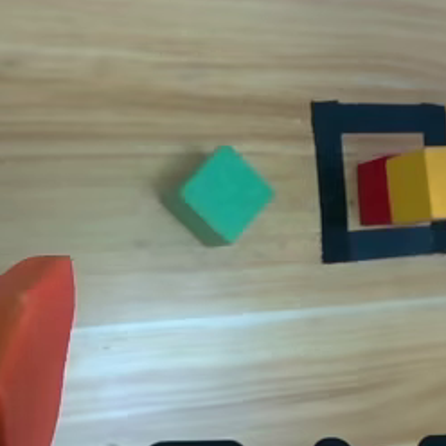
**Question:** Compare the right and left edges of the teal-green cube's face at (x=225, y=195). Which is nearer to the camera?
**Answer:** Left.

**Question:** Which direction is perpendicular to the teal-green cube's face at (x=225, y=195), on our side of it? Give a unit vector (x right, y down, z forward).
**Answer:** (0.31, -0.09, -0.95)

